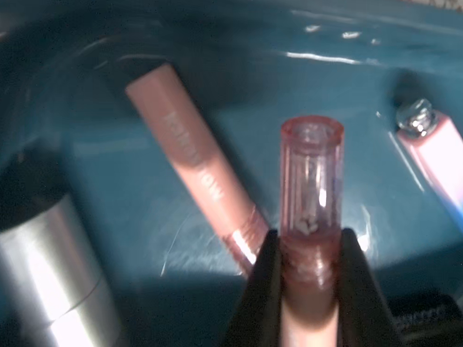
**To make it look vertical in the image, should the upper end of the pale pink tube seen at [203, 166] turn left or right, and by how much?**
Turn it 31 deg right

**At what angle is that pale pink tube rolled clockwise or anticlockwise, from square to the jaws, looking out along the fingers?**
27 deg anticlockwise

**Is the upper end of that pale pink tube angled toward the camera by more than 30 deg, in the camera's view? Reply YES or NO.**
NO

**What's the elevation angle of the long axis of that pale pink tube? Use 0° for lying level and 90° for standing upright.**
1 deg

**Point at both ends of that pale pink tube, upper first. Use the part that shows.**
[147, 73] and [262, 264]

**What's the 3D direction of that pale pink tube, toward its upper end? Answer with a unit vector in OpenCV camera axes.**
[-0.52, -0.79, -0.34]

